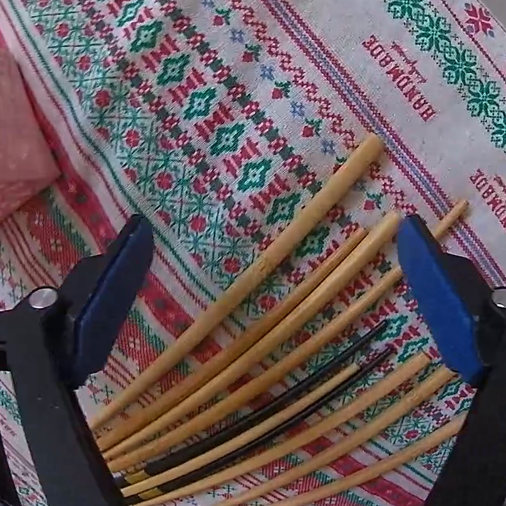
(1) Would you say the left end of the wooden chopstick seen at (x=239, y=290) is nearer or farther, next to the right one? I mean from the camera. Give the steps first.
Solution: Ends: left (x=90, y=426); right (x=378, y=138)
Axis, right to left (right, down, forward): [-0.66, 0.71, 0.27]
Result: Farther.
